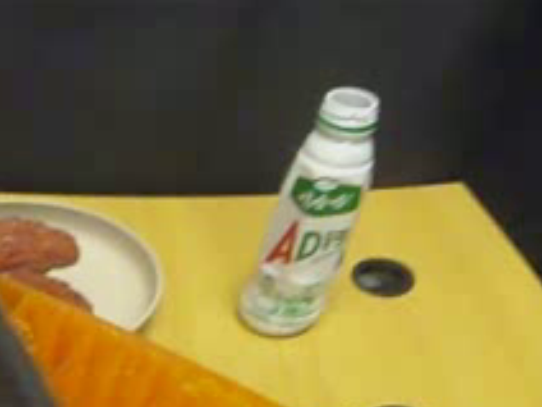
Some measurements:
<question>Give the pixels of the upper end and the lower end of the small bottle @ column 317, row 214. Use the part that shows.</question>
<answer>column 354, row 88 and column 269, row 337</answer>
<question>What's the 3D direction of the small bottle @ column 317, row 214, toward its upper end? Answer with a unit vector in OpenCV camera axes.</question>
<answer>(0.23, -0.91, -0.36)</answer>
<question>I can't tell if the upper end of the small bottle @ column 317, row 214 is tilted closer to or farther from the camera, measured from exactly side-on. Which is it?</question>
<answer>Closer to the camera</answer>
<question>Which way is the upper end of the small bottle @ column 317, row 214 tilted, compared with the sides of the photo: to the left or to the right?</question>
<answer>To the right</answer>
